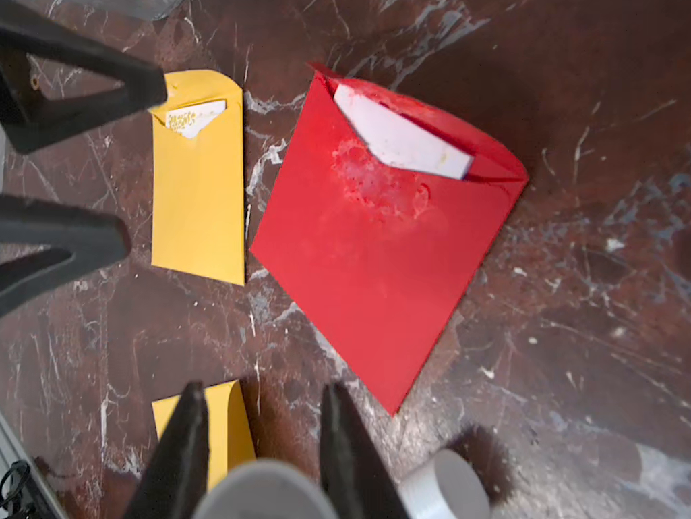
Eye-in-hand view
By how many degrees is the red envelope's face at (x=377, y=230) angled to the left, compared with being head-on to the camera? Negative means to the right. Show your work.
Normal (right, down, forward): [-0.61, 0.13, -0.78]
Result: 34
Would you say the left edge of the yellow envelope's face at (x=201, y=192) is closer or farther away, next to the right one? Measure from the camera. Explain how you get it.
Normal (right, down, forward): [-0.61, 0.14, -0.78]
Result: Farther away
